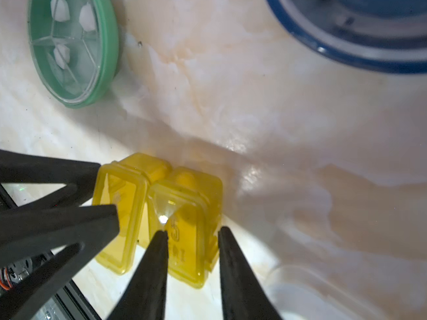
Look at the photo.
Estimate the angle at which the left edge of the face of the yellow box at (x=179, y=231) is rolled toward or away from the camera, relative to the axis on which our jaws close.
away by 27°

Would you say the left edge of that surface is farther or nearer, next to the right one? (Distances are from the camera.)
farther

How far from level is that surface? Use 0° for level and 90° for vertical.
9°

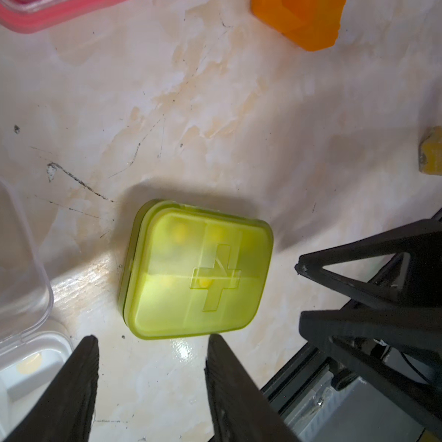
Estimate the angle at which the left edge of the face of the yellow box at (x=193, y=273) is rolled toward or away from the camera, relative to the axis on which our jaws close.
toward by 26°

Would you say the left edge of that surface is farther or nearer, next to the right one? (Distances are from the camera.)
nearer

